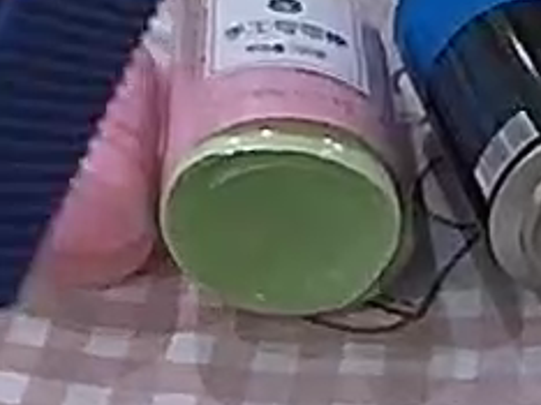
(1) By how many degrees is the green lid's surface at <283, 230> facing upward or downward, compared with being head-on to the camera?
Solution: 39 degrees down.
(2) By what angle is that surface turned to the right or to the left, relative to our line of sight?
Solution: 0 degrees.
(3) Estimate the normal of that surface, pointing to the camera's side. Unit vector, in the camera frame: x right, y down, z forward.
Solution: x=-0.01, y=0.61, z=-0.79
